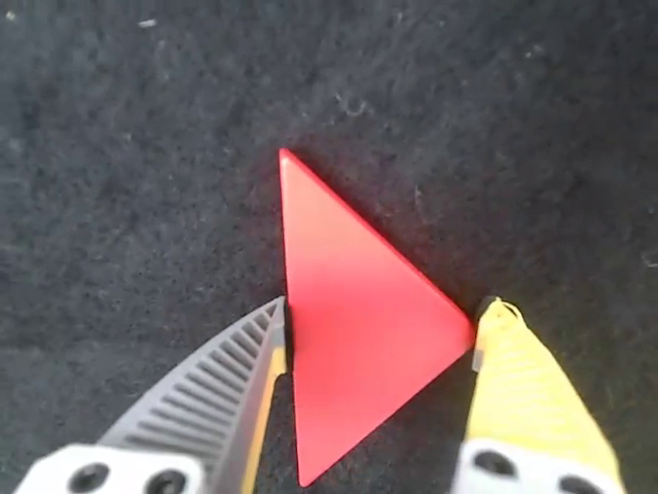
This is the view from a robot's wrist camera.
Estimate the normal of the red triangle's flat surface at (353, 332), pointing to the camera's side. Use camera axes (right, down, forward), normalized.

(0.01, 0.39, -0.92)

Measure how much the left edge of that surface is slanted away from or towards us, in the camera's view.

4° towards

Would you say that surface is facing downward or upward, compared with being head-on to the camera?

Down

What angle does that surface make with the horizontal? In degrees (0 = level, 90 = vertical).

2°

